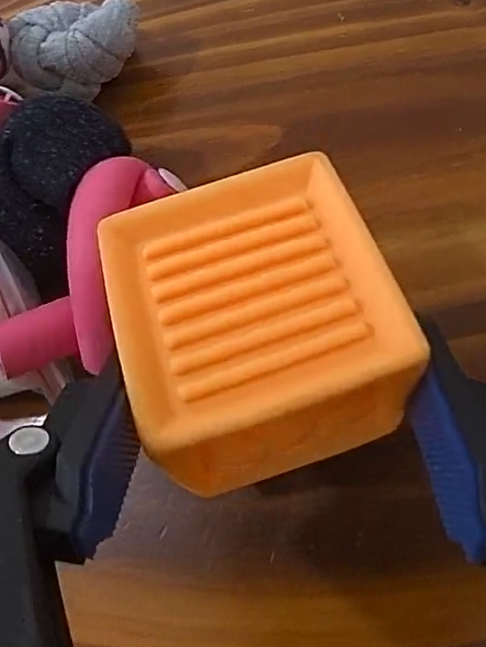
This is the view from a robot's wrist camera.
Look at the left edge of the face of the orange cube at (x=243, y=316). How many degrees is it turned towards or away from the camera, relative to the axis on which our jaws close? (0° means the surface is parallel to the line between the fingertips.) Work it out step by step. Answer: Normal (right, down, forward): [-0.13, -0.45, -0.89]
Line between the fingertips: [1.00, 0.01, -0.06]
Result: away by 5°
